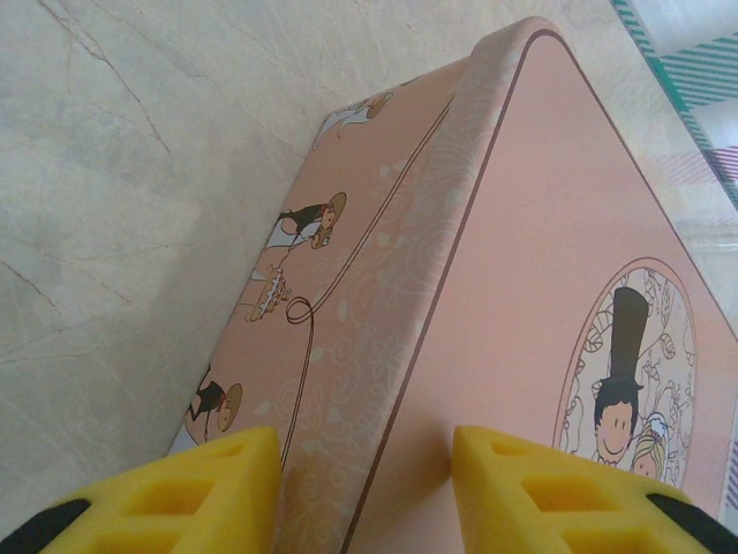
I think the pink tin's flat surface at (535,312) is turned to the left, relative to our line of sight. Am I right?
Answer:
no
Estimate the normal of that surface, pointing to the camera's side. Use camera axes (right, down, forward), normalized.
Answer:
[0.62, 0.03, -0.78]
